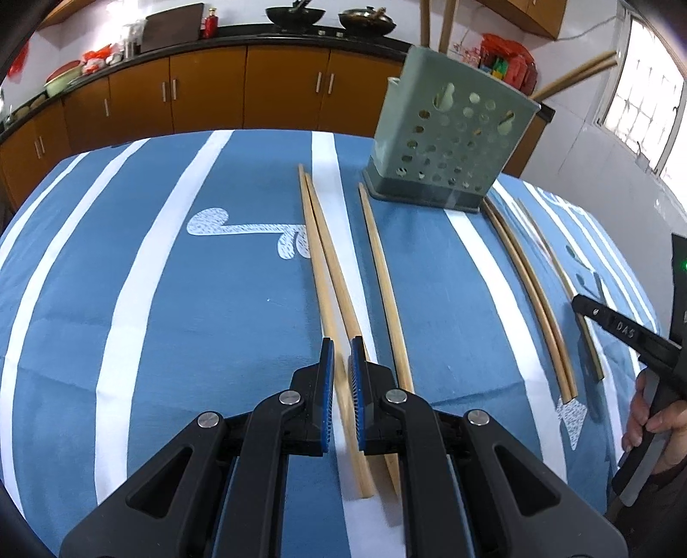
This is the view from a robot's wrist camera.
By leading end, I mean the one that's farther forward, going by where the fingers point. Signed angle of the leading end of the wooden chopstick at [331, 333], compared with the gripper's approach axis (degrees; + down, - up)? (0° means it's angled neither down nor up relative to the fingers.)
-38
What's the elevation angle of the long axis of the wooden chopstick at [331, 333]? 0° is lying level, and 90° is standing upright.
0 degrees
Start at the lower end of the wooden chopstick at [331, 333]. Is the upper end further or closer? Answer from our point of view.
further
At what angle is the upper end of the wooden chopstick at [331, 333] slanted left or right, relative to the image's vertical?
left by 11 degrees
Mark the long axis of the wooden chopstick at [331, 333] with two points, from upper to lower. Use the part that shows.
[300, 164] and [367, 497]
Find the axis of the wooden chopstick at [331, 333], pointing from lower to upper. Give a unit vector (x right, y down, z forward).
x=-0.20, y=-0.79, z=0.58
